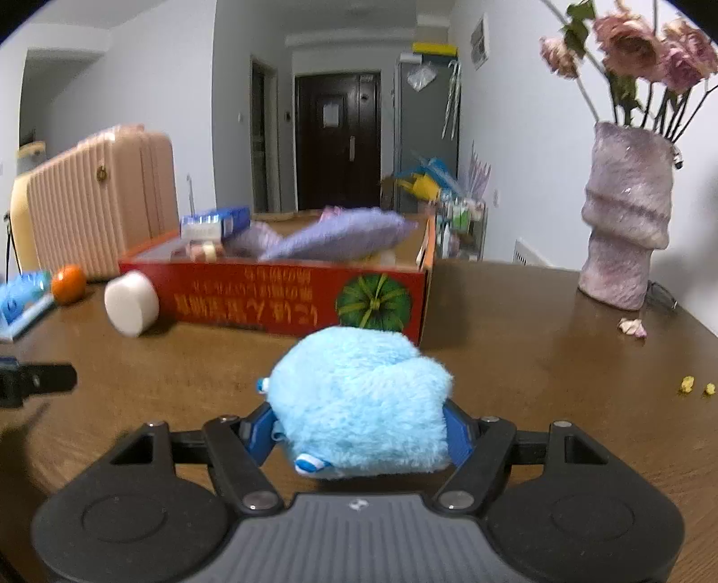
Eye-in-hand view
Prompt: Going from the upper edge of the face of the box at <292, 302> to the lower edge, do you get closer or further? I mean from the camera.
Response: Further

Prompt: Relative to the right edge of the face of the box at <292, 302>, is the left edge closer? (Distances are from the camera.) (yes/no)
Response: No

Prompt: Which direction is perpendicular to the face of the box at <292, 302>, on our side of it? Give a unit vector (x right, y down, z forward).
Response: [-0.21, 0.43, -0.88]

